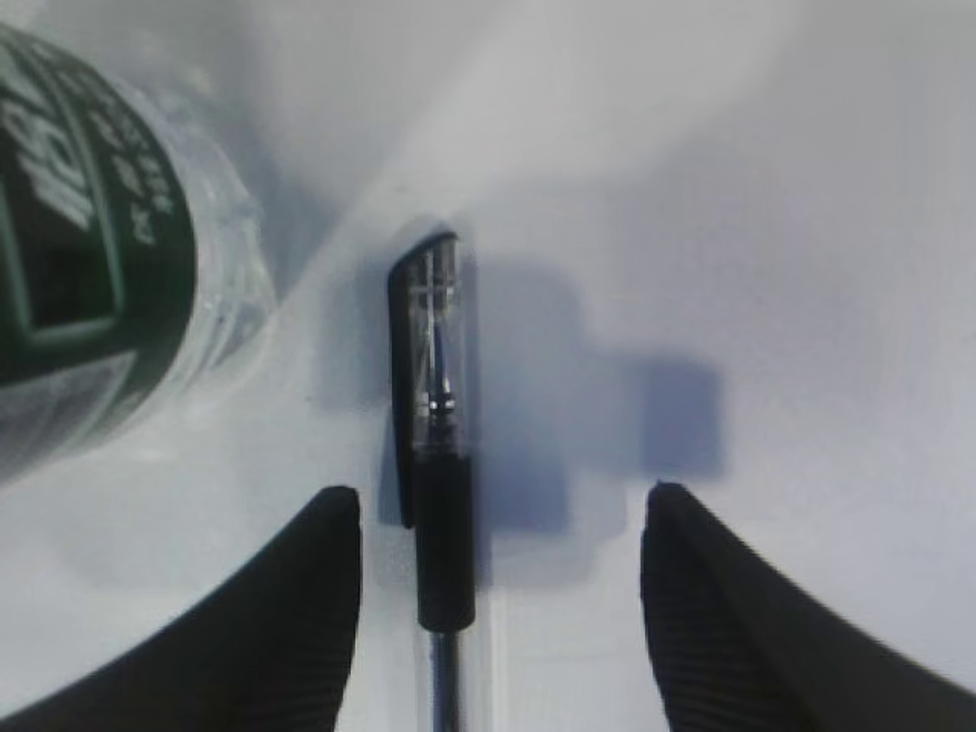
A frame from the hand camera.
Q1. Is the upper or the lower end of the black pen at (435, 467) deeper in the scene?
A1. lower

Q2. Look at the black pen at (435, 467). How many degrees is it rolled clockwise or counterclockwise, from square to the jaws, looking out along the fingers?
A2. 4° counterclockwise

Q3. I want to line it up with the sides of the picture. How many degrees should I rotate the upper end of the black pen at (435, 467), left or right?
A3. turn it 4° right

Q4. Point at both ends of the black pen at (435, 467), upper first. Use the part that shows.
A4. (418, 233) and (454, 731)

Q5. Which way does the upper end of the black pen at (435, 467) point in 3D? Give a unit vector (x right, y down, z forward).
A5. x=-0.06, y=-0.99, z=-0.15

